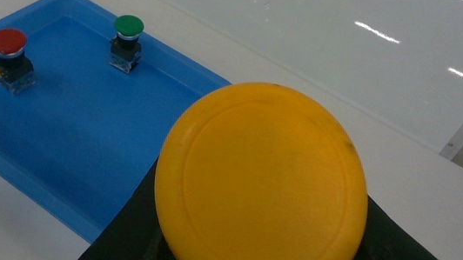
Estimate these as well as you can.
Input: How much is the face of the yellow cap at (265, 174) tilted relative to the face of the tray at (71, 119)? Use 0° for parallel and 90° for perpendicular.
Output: 29°
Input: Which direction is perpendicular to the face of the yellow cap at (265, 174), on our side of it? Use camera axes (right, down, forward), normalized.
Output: (0.06, -0.19, -0.98)
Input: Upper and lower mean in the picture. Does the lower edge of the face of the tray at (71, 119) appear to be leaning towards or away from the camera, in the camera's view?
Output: towards
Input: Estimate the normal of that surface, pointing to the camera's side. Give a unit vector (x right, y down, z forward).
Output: (0.31, -0.57, -0.77)
